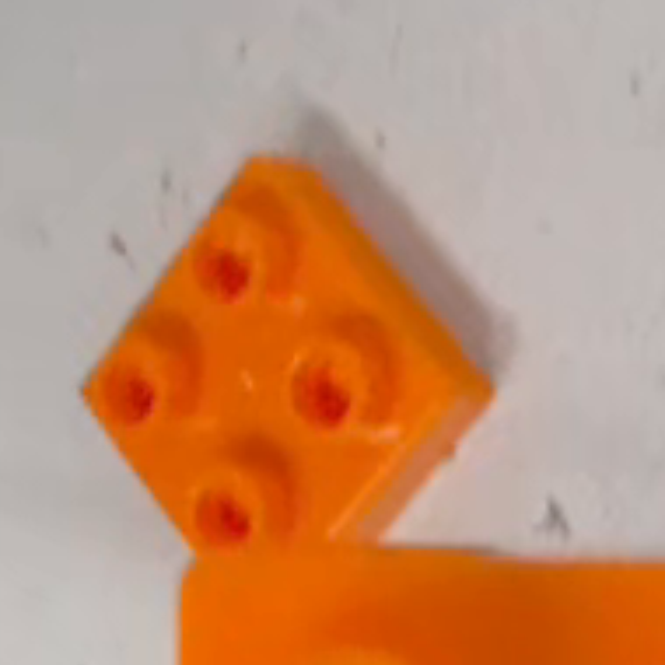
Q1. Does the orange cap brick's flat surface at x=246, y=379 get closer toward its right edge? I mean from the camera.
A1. Yes

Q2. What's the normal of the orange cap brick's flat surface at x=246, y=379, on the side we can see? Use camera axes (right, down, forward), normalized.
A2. (-0.53, -0.06, -0.85)

